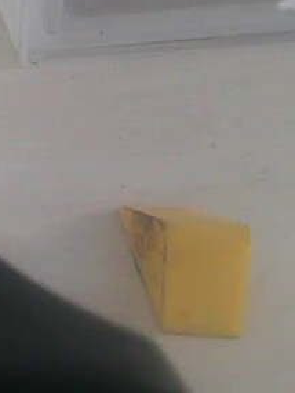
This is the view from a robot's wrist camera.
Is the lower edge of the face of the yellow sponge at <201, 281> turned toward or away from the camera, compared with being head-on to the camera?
away from the camera

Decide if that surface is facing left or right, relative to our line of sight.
right

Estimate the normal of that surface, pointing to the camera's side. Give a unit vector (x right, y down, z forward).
[0.19, 0.36, -0.91]

